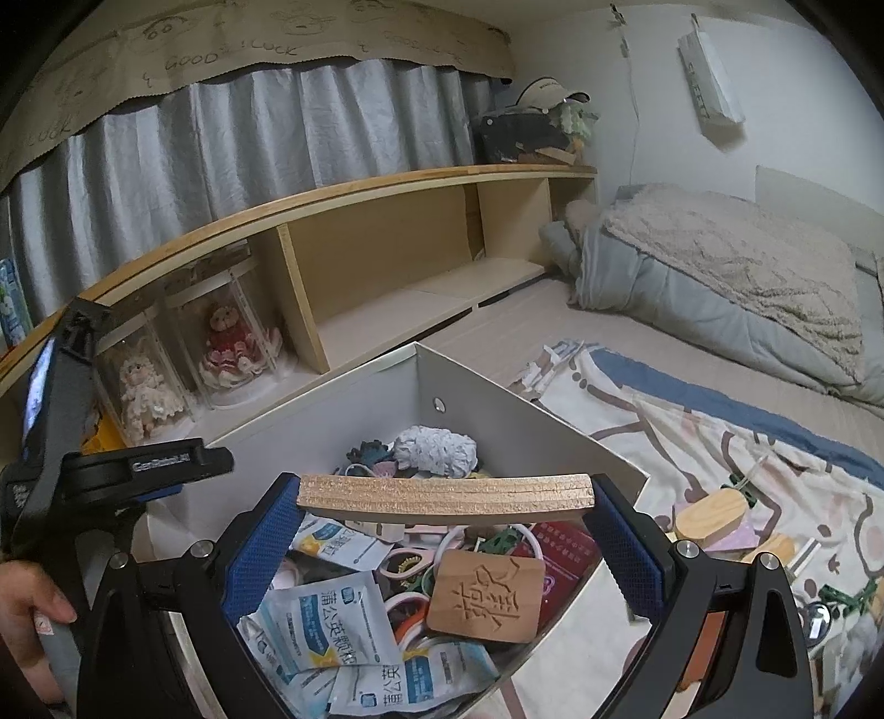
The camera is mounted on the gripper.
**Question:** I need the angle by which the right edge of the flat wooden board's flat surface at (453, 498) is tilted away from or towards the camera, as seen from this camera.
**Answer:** 0°.

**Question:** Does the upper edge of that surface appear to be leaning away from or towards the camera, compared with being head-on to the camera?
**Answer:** Away.

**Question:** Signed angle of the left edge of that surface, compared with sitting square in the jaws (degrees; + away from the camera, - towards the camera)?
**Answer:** 2

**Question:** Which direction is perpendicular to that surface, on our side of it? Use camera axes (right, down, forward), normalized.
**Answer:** [-0.03, -0.67, -0.74]

